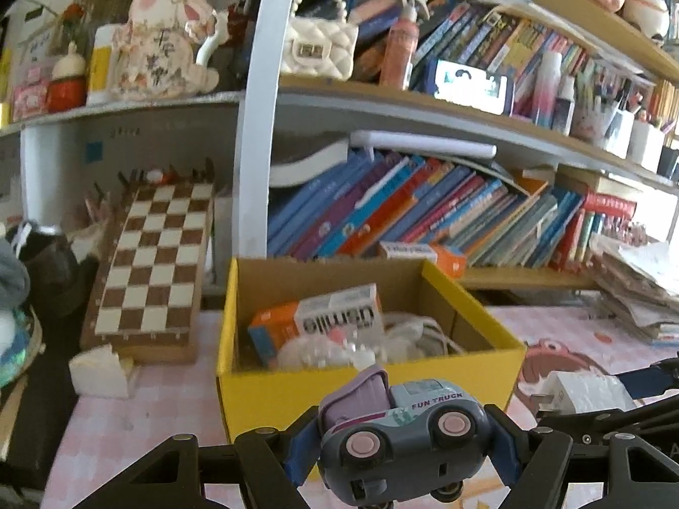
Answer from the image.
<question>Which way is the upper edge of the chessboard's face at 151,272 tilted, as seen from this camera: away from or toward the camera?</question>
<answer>away</answer>
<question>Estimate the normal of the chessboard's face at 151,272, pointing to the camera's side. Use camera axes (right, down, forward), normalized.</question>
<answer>x=0.15, y=-0.66, z=-0.74</answer>
